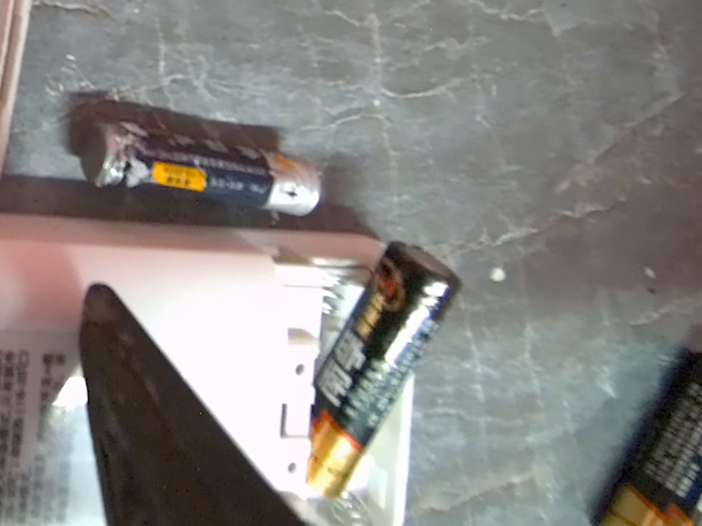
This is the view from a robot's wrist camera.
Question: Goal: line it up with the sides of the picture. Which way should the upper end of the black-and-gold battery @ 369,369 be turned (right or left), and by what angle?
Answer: Turn it left by 25°.

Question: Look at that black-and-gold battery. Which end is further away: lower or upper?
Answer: The lower end.

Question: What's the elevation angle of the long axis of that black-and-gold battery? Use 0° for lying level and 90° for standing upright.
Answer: 9°.

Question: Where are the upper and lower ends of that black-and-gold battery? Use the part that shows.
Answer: 424,251 and 311,491

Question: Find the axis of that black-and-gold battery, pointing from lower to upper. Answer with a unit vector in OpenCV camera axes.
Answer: [0.45, -0.87, -0.21]

